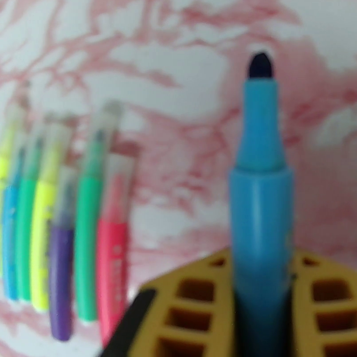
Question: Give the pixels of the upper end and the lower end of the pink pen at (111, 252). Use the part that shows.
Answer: (122, 155) and (113, 346)

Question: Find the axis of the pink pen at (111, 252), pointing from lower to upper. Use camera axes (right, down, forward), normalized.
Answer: x=0.16, y=-0.99, z=0.01

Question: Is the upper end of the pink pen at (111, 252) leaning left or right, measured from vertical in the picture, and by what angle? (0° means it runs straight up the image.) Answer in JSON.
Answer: {"direction": "right", "degrees": 3}

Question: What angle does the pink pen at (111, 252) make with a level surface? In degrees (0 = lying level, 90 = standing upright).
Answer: 3 degrees

